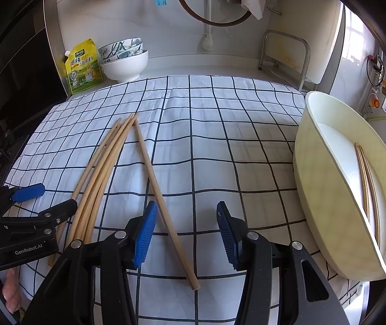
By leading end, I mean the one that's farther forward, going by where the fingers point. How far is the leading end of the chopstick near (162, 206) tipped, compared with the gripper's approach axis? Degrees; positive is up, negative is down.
37
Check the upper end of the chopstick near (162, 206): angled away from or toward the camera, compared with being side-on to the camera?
Away.
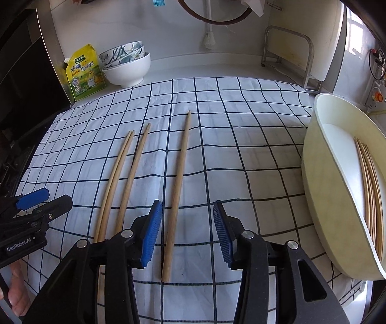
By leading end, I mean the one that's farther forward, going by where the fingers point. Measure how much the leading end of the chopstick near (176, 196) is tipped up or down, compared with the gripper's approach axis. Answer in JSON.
{"direction": "up", "degrees": 41}
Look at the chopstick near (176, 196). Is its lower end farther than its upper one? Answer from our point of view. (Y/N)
N
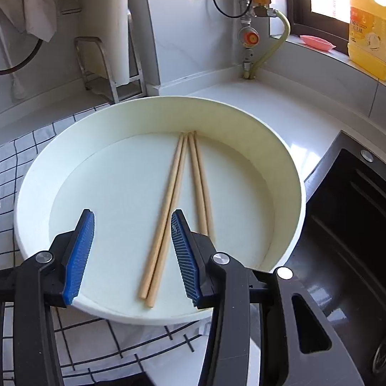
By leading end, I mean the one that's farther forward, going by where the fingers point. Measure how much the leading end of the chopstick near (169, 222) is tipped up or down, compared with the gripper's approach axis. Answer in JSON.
{"direction": "up", "degrees": 30}
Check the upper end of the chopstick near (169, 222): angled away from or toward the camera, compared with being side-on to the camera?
Away.
